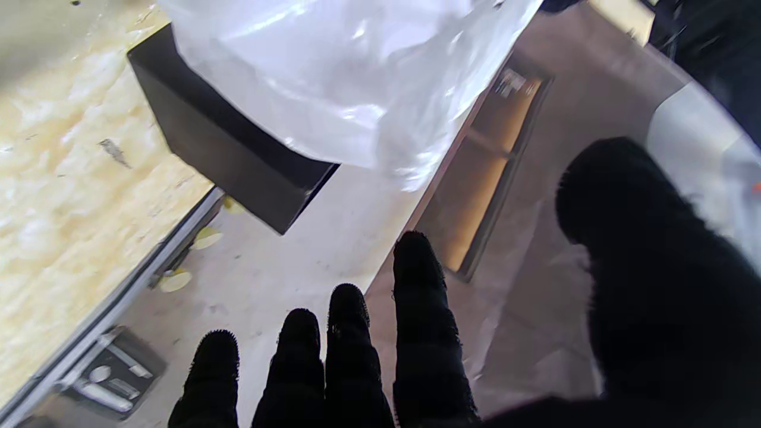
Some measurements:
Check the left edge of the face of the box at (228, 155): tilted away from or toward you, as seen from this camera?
Away.
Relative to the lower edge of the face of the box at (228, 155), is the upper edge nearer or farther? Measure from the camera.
Nearer.
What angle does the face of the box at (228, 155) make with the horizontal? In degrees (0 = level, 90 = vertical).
89 degrees.
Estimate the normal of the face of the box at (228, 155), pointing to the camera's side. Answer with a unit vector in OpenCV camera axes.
(-0.51, 0.74, -0.44)
